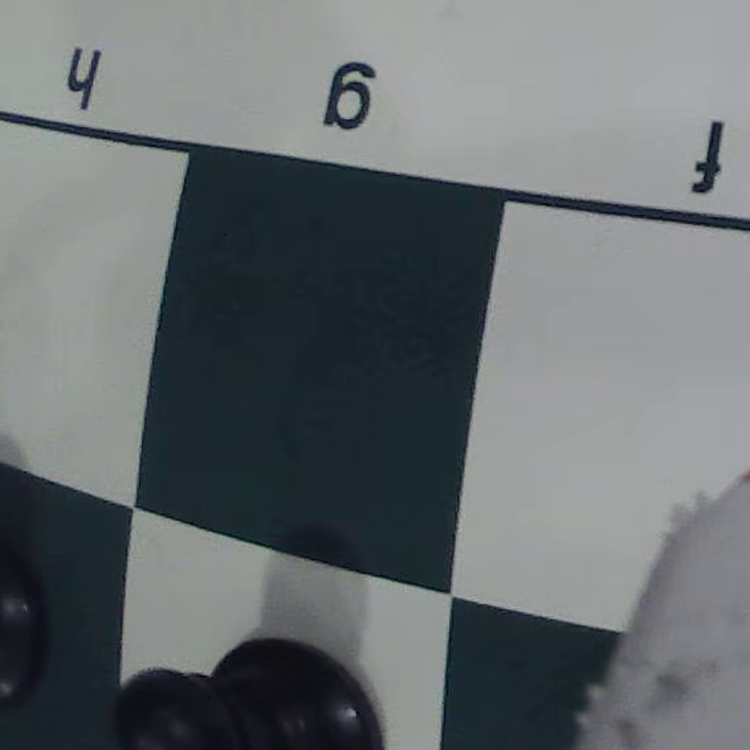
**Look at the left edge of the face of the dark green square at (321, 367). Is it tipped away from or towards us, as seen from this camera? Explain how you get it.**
Normal (right, down, forward): [-0.40, -0.16, -0.90]
Result: away

